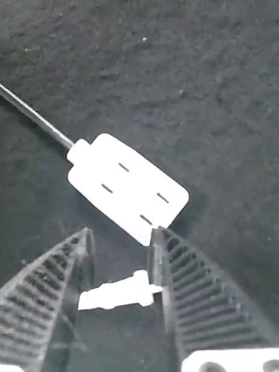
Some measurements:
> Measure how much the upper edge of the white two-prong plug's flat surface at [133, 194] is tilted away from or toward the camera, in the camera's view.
6° away from the camera
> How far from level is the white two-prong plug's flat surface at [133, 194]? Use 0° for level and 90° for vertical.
4°
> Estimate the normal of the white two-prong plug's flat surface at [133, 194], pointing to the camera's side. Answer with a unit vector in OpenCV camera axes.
(-0.01, -0.13, -0.99)
